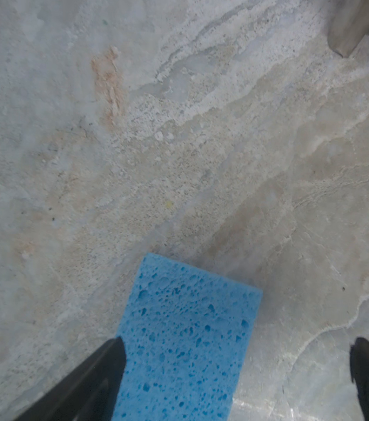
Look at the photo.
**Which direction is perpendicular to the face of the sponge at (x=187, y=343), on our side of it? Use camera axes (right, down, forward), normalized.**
[-0.09, -0.16, -0.98]

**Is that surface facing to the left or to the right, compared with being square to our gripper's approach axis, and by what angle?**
8° to the right

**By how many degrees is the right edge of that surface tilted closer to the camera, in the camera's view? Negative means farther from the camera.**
4

